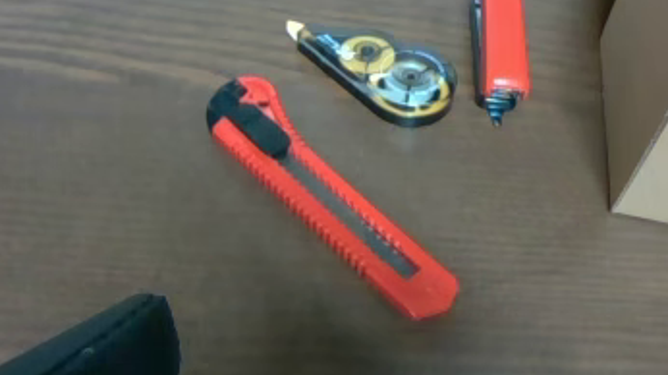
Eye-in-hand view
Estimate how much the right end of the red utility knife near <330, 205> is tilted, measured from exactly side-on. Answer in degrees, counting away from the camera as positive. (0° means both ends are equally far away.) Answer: -25
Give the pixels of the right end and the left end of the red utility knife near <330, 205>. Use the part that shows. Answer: <445, 312> and <212, 95>
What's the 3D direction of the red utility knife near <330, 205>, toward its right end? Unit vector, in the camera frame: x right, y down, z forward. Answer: (0.67, 0.62, -0.41)
